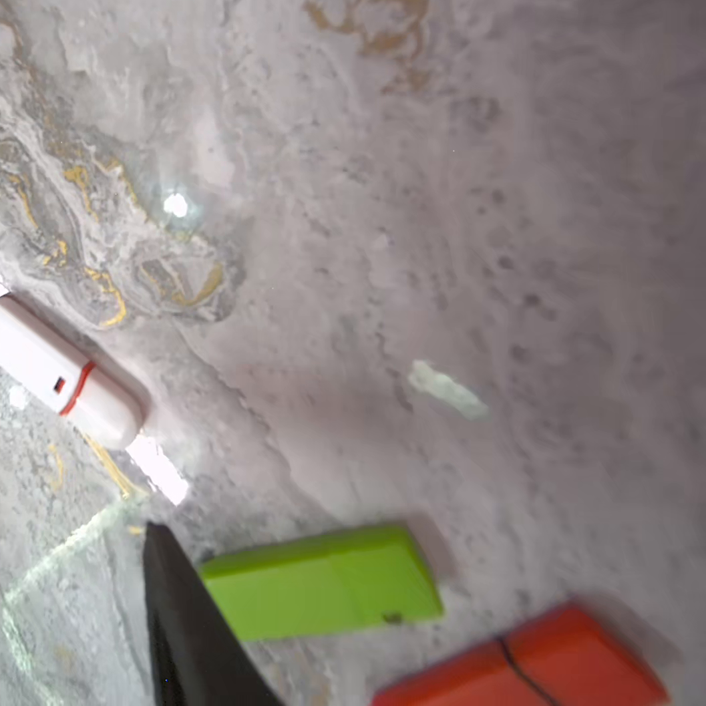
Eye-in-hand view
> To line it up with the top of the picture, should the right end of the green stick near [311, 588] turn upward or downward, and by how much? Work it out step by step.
Ends: right [428, 564]; left [208, 609]
Result: turn it down by 11°
